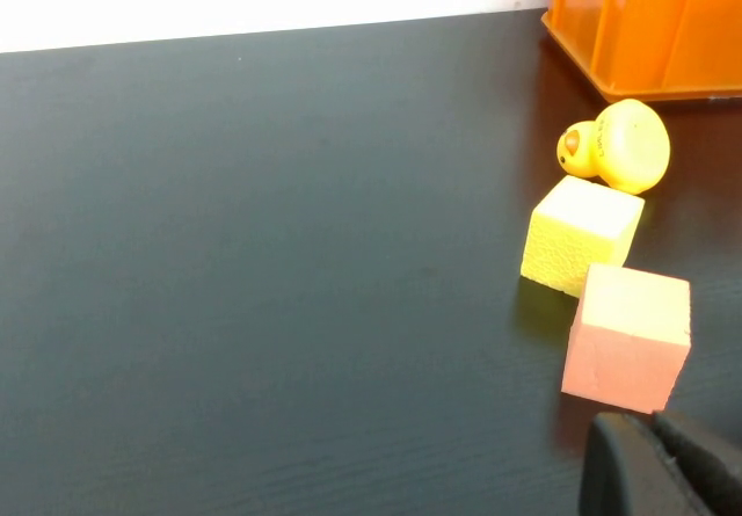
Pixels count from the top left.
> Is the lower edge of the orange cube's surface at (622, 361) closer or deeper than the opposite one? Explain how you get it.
Normal (right, down, forward): x=-0.37, y=0.52, z=-0.77
Result: deeper
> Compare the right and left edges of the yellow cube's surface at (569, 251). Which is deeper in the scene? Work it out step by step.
Normal (right, down, forward): x=-0.58, y=0.48, z=-0.66
Result: the left edge
